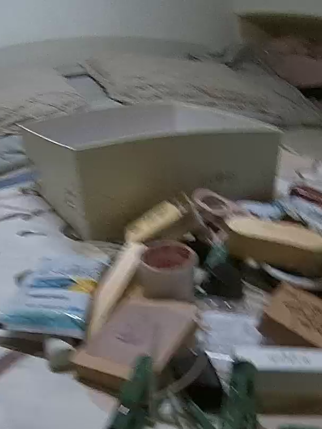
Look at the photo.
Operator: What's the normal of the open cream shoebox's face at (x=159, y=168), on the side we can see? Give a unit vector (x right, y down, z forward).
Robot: x=0.54, y=0.39, z=-0.75
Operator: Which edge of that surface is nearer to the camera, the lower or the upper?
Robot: The upper edge.
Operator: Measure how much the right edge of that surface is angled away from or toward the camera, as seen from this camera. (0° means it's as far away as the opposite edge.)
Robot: 34° away from the camera.
